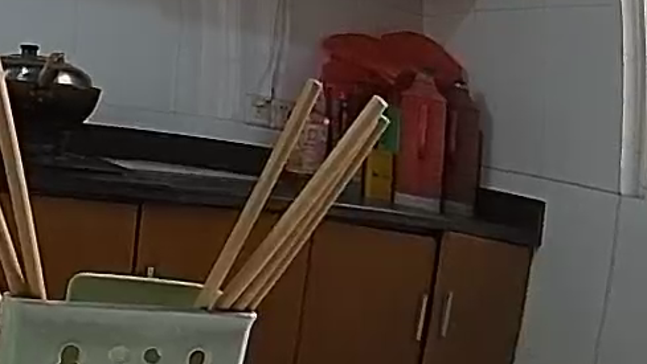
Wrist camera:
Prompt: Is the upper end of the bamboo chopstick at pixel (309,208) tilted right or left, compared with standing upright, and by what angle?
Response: 29° right

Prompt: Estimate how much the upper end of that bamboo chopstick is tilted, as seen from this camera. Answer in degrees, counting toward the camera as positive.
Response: 8

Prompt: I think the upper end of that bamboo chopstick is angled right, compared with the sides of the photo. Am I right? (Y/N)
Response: Y

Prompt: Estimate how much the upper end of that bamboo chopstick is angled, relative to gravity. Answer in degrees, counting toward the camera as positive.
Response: 6

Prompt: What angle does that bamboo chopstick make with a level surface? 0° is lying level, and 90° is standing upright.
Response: 60°

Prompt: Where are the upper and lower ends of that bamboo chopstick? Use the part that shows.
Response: (384,102) and (229,312)

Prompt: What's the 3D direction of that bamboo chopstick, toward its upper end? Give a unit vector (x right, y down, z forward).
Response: x=0.62, y=-0.78, z=-0.09

